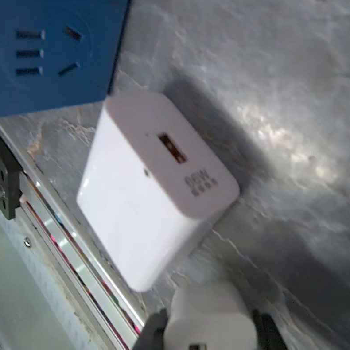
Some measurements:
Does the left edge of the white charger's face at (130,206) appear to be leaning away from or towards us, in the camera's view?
away
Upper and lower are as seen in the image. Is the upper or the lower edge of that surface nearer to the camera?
upper
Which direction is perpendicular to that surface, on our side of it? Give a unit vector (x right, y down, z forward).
[-0.67, 0.30, -0.68]
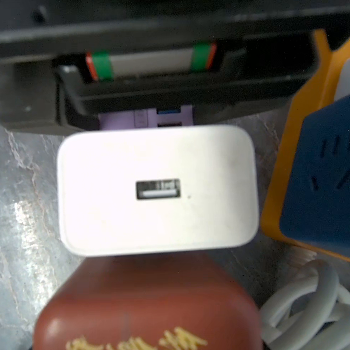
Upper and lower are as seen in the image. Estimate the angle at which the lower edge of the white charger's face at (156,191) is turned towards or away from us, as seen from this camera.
5 deg towards
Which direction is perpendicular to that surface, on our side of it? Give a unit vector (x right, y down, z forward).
[0.12, -0.16, -0.98]
